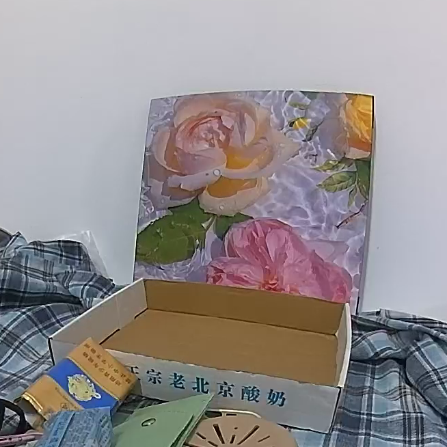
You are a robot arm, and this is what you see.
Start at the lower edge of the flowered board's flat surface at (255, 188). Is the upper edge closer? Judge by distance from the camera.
no
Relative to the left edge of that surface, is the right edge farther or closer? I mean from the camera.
closer
